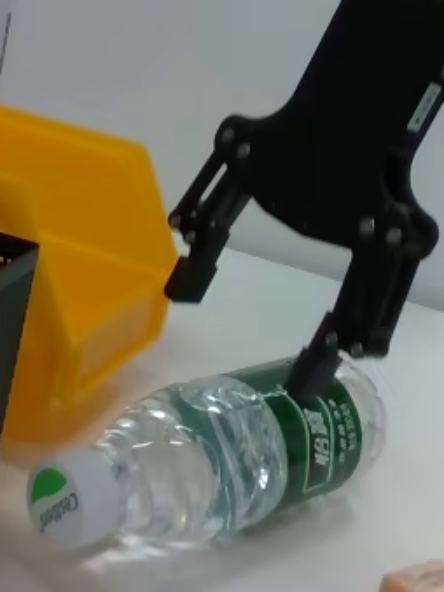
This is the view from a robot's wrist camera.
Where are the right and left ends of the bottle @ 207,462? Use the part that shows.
387,419 and 28,505
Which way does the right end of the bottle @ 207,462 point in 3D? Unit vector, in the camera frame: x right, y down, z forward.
[0.73, -0.09, 0.68]
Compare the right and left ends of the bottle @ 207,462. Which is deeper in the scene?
the right end
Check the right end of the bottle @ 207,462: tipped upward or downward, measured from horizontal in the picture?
upward
